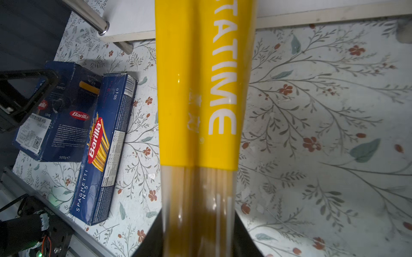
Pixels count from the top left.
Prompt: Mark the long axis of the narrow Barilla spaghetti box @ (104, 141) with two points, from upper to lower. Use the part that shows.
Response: (120, 71) and (84, 225)

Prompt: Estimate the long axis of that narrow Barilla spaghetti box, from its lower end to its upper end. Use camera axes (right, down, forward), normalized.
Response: (0.14, -0.98, 0.15)

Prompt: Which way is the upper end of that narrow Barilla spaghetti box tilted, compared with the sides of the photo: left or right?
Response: Right

